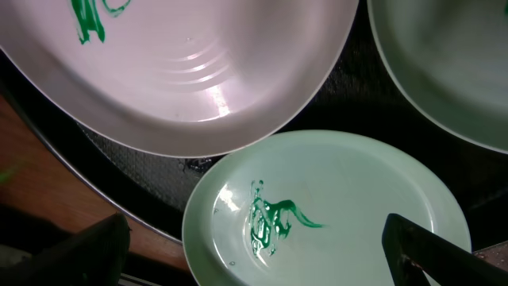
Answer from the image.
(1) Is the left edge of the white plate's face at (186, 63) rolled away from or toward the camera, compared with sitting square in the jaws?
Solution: Away.
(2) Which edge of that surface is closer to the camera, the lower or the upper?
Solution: Upper.
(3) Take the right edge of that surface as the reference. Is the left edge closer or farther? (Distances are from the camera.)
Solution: Farther.
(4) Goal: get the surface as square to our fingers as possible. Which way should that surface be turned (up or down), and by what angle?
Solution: Turn it up by 8°.
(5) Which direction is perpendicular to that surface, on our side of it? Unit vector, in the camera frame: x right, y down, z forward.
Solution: [-0.14, 0.54, -0.83]
